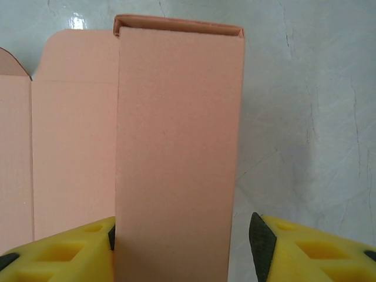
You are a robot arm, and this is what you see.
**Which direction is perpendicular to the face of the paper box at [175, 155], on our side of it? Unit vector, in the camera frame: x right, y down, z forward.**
[0.07, 0.08, -0.99]

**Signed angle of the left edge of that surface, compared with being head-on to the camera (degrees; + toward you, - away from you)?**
1

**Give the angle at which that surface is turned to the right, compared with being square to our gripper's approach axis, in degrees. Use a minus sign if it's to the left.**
5

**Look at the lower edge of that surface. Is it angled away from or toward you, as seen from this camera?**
Away

